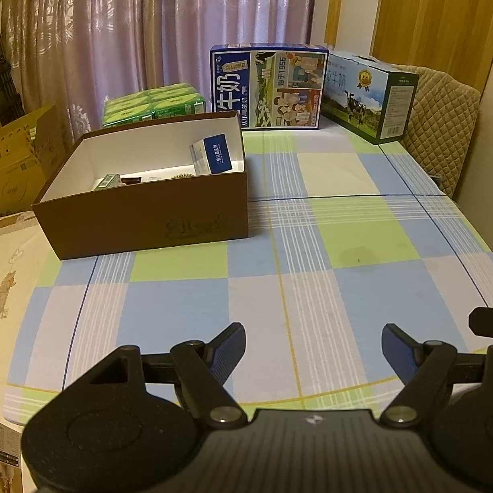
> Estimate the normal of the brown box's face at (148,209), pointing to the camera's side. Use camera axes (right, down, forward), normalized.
(0.10, 0.69, -0.71)
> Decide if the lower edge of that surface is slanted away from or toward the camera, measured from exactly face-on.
away
